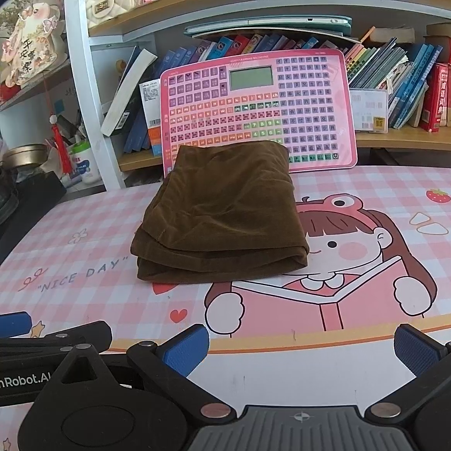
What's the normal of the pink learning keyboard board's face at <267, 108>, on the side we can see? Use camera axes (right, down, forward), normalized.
[-0.18, 0.12, -0.98]
